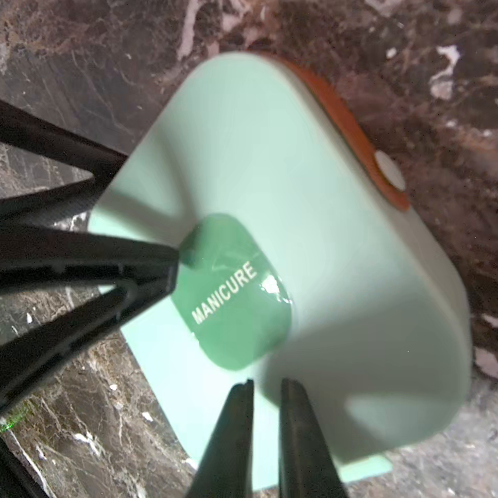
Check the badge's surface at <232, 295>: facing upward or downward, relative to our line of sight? Downward.
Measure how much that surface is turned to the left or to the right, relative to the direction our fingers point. 31° to the left.
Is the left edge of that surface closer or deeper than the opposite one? Deeper.
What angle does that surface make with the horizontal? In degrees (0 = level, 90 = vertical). 1°.
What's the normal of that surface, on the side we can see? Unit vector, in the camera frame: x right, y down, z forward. (-0.54, 0.27, -0.80)
